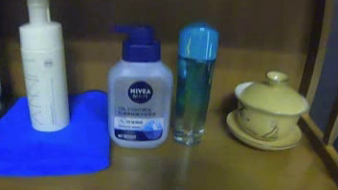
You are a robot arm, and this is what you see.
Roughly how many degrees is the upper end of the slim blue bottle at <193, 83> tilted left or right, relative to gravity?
0 degrees.
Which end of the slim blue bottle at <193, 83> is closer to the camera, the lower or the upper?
The upper end.
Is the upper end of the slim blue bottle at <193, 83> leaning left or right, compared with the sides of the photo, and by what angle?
Right by 7 degrees.
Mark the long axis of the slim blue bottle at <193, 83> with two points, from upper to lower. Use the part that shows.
<199, 23> and <184, 144>
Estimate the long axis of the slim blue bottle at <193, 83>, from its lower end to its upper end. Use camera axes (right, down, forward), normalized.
x=0.08, y=-0.89, z=-0.44
